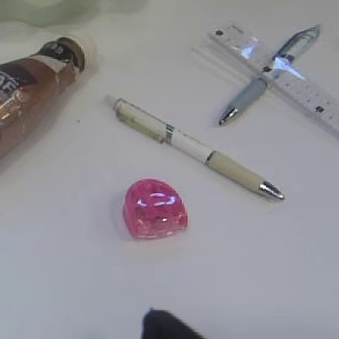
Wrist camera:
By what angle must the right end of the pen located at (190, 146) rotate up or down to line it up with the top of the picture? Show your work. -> Ends: right (284, 198); left (105, 99)
Result: turn it 29 deg up
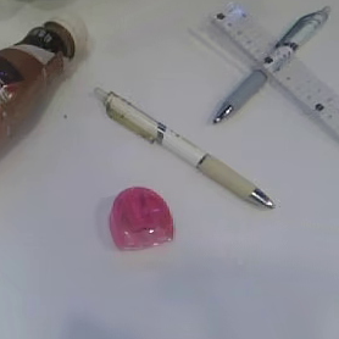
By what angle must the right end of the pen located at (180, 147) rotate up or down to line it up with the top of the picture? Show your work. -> Ends: right (273, 206); left (94, 92)
Result: turn it 33 deg up
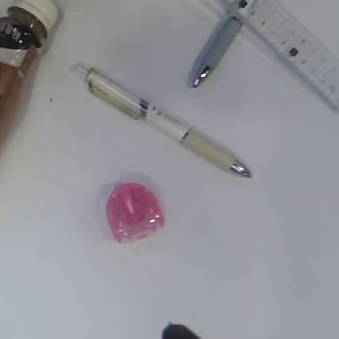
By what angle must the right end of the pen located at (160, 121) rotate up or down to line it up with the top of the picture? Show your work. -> Ends: right (252, 175); left (72, 69)
Result: turn it 31 deg up
